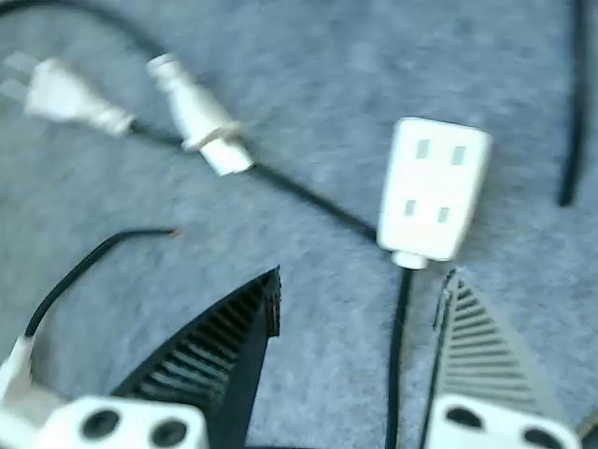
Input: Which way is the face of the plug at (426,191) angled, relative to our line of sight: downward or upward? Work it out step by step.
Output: Normal (right, down, forward): (-0.26, 0.32, -0.91)
Result: down
